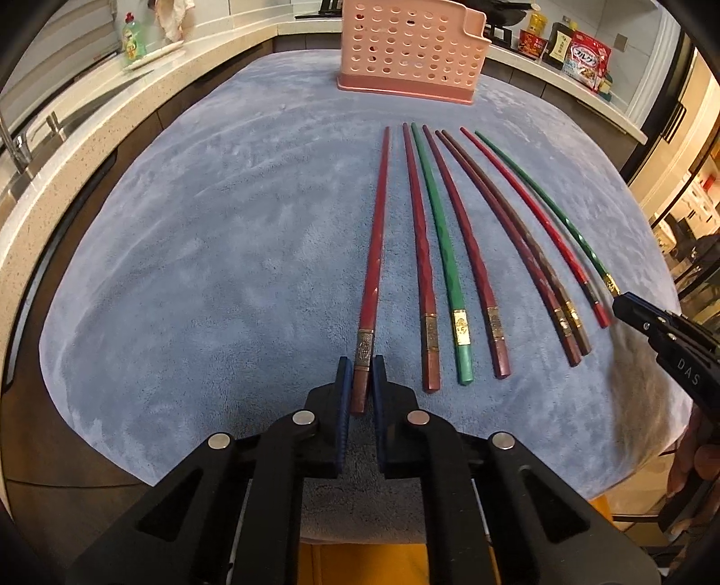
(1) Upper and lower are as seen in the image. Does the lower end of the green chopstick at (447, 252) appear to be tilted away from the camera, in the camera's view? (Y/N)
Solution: N
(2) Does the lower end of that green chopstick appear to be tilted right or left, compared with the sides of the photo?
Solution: right
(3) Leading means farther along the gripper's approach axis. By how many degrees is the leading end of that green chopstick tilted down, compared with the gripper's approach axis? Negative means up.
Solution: -46
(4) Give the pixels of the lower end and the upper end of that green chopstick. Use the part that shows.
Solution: (467, 384) and (412, 122)
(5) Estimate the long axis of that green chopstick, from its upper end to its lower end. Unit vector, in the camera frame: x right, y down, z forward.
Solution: [0.00, 0.88, -0.47]
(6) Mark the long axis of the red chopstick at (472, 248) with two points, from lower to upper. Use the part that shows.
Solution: (504, 378) and (423, 125)
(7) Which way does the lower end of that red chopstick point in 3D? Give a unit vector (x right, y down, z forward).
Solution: [0.04, 0.88, -0.47]
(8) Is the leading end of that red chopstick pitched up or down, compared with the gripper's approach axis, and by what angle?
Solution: 47° up
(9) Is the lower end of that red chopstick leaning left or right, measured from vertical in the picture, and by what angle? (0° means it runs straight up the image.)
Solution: 18° right
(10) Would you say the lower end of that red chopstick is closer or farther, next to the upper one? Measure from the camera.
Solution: closer
